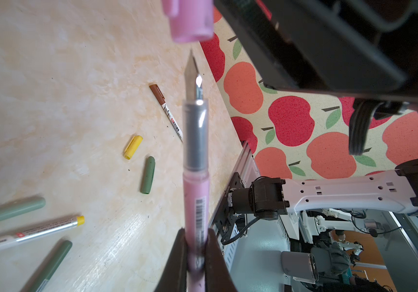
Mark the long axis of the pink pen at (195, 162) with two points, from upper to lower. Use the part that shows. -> (193, 51) and (197, 291)
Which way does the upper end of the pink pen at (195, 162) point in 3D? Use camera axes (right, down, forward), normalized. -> x=0.01, y=-0.93, z=-0.36
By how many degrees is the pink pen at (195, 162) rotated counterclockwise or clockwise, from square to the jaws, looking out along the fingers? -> Counterclockwise by 1°
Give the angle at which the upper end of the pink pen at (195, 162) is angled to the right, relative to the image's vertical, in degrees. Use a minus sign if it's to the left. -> -1
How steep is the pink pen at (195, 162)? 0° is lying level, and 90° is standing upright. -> 25°
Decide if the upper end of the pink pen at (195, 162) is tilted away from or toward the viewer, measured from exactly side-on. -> Toward the viewer
